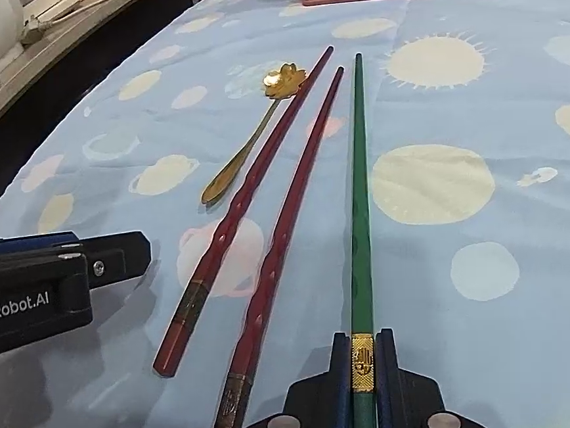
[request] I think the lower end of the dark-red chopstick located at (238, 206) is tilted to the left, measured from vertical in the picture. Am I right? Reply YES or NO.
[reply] YES
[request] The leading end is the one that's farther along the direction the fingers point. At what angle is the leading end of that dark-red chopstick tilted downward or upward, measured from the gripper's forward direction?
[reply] upward by 39°
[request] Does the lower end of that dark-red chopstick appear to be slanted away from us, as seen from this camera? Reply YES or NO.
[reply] NO
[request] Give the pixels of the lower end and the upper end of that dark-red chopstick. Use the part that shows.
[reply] (161, 375) and (332, 46)
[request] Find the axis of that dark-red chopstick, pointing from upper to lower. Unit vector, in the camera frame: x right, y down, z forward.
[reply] [-0.32, 0.75, -0.58]
